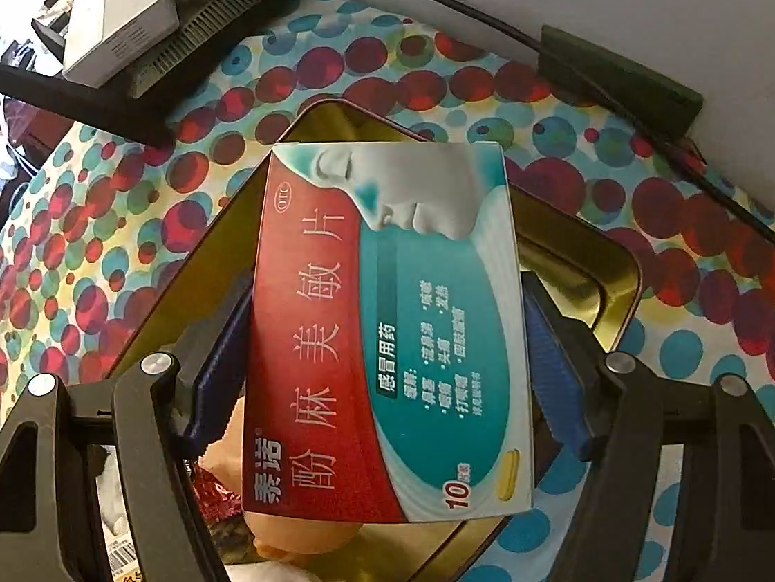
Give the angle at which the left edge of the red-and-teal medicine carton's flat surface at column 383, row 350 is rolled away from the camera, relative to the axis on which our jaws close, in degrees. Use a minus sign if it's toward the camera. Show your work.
Normal (right, down, forward): [0.01, -0.26, -0.97]
Line between the fingertips: [1.00, 0.00, 0.01]
Result: 0
